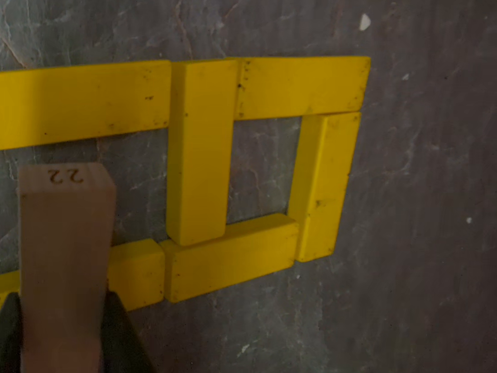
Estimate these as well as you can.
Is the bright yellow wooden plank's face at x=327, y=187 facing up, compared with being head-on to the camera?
No
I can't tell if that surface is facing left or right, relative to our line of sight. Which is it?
Right
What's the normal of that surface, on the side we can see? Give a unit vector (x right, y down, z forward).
x=0.71, y=0.33, z=-0.62
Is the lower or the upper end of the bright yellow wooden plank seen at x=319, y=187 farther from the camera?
Lower
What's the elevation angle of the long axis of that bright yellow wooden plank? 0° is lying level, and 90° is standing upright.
2 degrees
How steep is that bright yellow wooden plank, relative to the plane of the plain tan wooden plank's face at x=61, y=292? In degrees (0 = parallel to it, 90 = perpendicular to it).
4 degrees
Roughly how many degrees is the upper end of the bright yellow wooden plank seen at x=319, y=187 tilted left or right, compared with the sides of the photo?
Right by 6 degrees
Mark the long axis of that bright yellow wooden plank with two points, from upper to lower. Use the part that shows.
x=328, y=111 and x=311, y=264
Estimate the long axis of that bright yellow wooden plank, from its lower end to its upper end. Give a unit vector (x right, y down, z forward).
x=0.08, y=-0.93, z=-0.36
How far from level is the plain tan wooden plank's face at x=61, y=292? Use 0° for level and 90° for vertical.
10 degrees
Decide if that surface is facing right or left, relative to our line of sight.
Right
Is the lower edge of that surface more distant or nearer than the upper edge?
More distant
